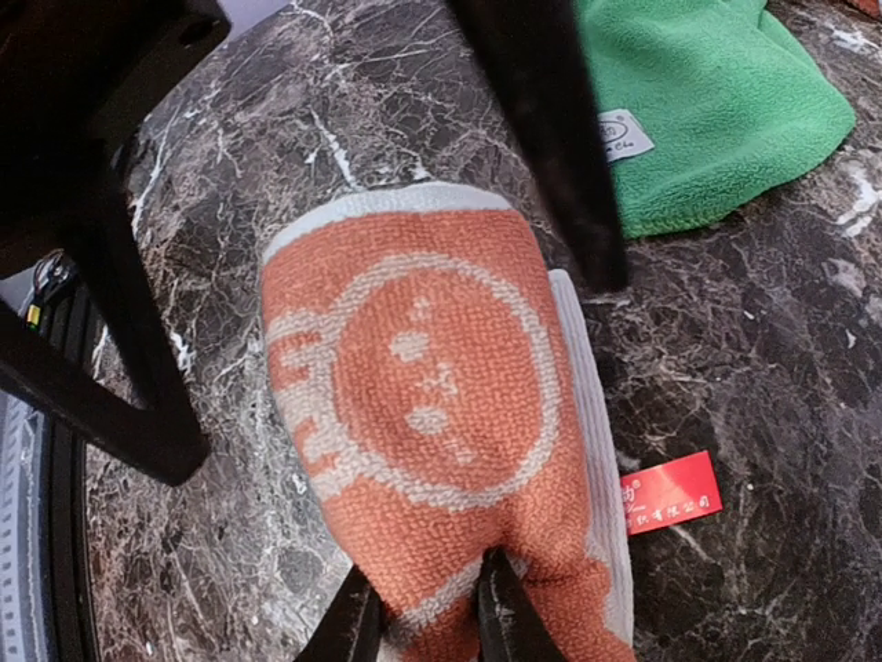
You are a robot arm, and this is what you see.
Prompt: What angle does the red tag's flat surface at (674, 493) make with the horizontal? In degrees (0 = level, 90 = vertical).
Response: 7 degrees.

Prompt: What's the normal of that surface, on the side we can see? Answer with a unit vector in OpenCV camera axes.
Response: (-0.27, -0.34, -0.90)

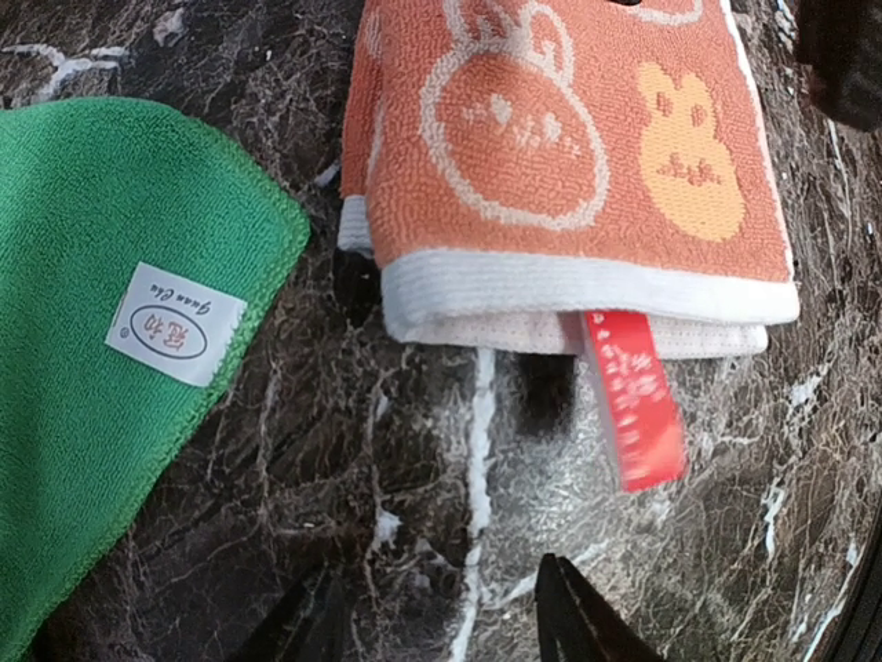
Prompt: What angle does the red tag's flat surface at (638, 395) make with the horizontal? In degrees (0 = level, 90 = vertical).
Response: 19 degrees.

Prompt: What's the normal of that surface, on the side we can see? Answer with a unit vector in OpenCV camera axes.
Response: (-0.14, -0.23, -0.96)

